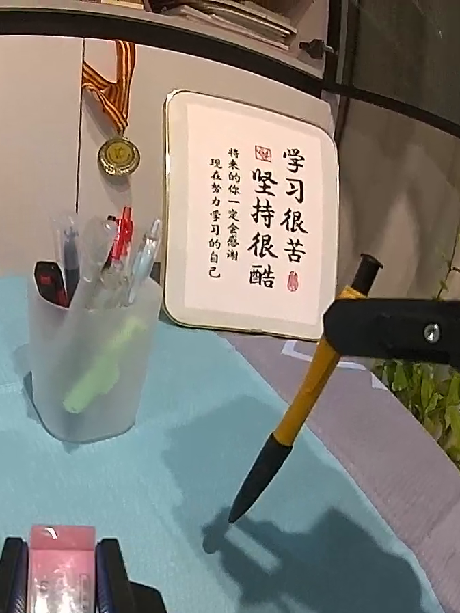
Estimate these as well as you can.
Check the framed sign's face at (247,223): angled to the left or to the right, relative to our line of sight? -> to the right
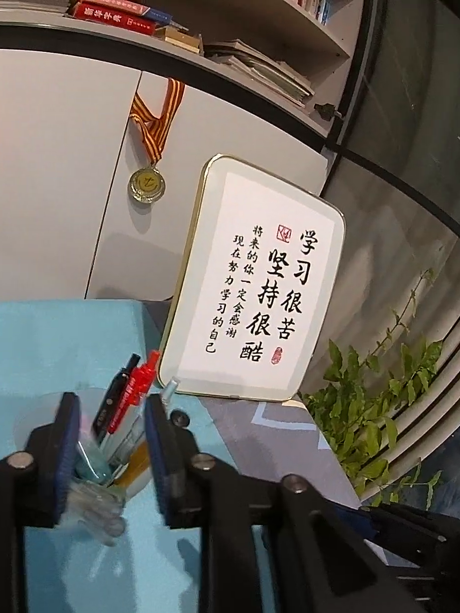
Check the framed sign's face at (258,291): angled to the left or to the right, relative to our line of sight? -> to the right
